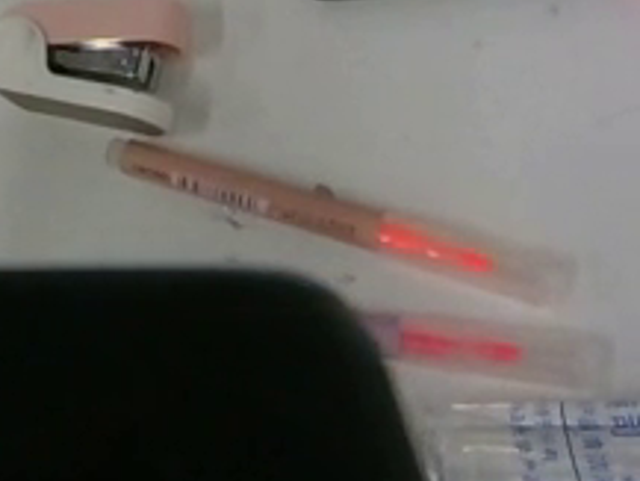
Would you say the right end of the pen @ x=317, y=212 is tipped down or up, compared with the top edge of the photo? Down.
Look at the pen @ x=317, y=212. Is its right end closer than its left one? Yes.
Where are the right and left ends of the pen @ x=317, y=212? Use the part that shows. x=568, y=287 and x=108, y=149
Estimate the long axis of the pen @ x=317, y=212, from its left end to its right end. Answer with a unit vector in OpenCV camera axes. [0.94, 0.26, -0.23]
